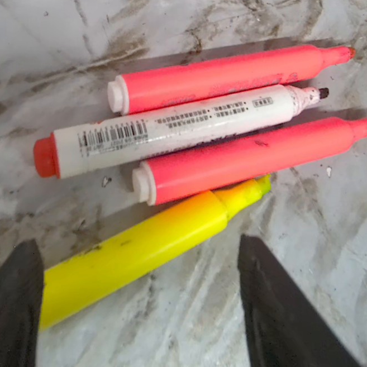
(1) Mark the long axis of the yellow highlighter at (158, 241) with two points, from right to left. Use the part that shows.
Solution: (270, 179) and (35, 308)
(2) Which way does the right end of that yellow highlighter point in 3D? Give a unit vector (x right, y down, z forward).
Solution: (0.87, -0.40, 0.30)
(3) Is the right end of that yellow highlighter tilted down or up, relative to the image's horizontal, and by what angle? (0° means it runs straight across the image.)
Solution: Up by 29°
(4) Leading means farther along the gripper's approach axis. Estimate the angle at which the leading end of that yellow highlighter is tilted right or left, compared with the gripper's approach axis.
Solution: Right by 66°
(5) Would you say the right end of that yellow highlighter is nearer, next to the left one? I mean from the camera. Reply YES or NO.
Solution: NO
